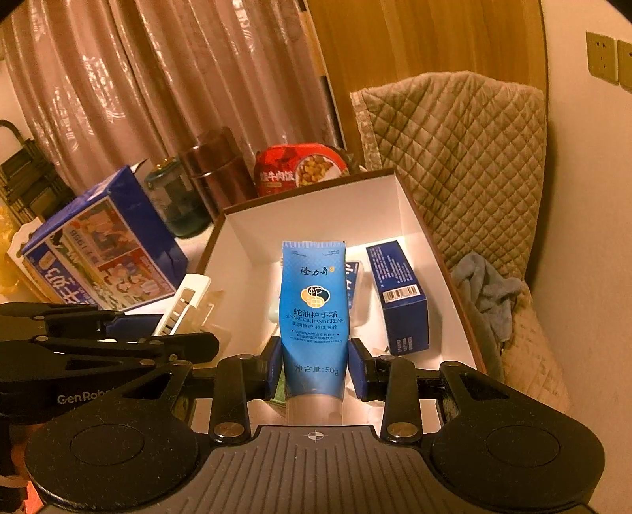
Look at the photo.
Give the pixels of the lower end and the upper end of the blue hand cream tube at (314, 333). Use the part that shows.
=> (315, 425) and (313, 241)
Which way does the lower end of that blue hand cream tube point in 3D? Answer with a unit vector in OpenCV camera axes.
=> [0.01, 0.72, -0.70]
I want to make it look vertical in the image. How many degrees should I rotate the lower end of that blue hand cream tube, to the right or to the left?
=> turn it 1 deg left
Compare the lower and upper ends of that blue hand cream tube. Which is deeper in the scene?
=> upper
